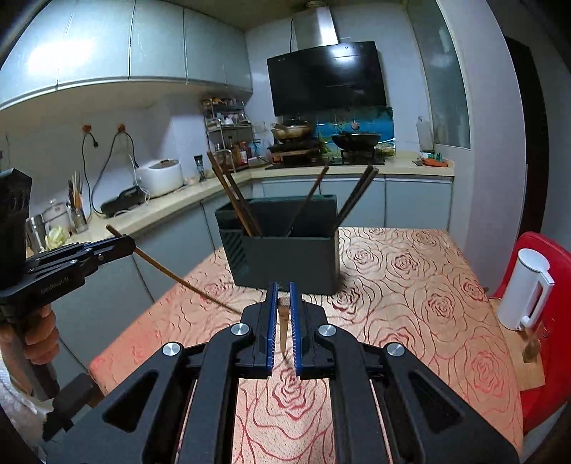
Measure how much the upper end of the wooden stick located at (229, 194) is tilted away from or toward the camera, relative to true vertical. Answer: 15 degrees toward the camera
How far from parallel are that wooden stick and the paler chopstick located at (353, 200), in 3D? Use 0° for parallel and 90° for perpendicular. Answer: 38 degrees
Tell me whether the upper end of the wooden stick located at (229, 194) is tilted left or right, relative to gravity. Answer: left
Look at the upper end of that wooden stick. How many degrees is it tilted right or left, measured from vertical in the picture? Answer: 28 degrees left
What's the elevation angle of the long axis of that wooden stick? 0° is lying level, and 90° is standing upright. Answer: 69 degrees
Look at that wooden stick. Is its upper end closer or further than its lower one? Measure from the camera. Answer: closer
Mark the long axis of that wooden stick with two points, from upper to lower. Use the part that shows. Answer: (208, 151) and (252, 236)
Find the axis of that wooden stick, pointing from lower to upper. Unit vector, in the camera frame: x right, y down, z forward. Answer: [-0.29, -0.71, -0.64]
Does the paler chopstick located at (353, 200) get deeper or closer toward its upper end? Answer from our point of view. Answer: closer
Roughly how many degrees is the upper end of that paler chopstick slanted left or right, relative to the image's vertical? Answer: 36 degrees right
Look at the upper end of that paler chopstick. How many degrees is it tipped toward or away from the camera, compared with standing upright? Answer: 17 degrees toward the camera
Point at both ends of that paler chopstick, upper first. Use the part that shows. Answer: (377, 168) and (329, 233)
